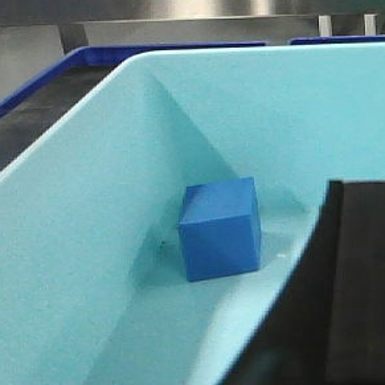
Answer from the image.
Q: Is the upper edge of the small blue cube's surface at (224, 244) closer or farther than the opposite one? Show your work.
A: Normal (right, down, forward): (-0.06, 0.54, -0.84)
Result: closer
